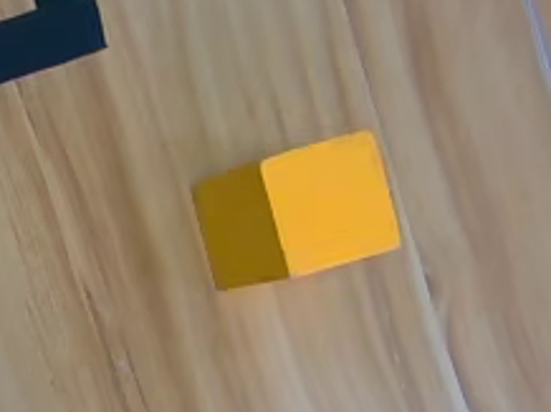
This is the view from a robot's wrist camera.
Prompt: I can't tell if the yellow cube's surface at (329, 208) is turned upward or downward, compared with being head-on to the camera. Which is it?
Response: up

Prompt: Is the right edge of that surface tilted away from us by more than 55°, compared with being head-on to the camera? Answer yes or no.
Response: no

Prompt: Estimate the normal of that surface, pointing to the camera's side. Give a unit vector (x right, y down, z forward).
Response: (0.54, -0.16, -0.82)

